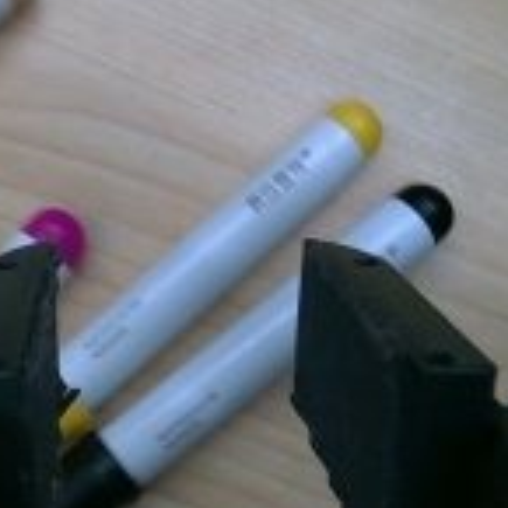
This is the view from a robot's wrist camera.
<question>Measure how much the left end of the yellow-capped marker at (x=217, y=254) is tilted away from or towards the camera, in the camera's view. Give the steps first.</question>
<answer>Ends: left (x=66, y=391); right (x=375, y=112)
Axis, right to left (right, down, forward): x=-0.72, y=0.66, z=-0.23
Result: Towards by 12 degrees.</answer>
